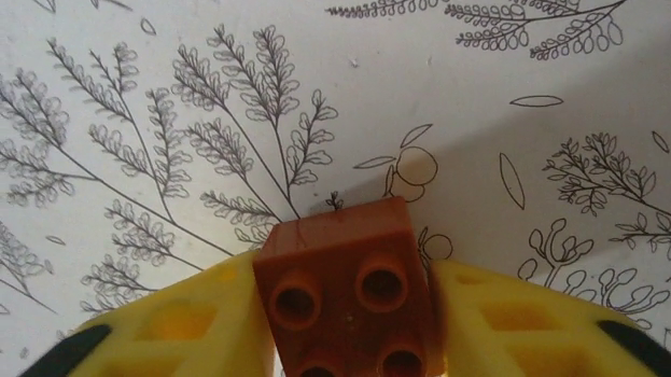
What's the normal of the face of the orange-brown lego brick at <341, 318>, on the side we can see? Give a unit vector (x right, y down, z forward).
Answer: (-0.08, 0.29, -0.96)
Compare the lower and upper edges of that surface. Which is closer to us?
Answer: upper
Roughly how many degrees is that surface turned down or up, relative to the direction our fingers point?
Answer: 18° up
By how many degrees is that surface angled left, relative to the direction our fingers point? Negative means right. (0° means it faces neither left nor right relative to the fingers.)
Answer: 3
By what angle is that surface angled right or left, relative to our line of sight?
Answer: 4° left
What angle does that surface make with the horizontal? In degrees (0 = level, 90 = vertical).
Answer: 3°
